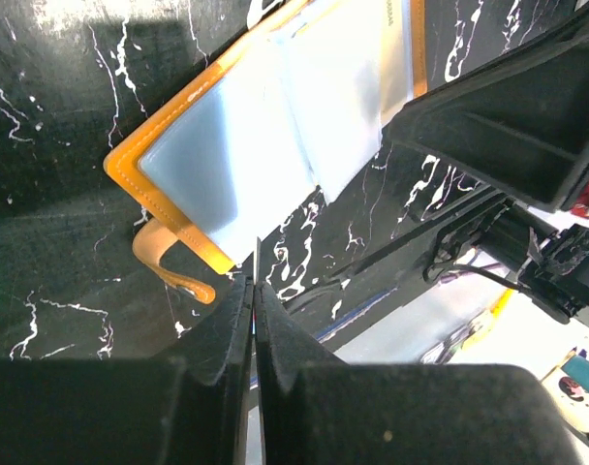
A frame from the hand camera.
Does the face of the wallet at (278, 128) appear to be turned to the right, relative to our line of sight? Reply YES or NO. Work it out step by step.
Normal (right, down, forward): [0.61, 0.58, -0.54]
Result: YES
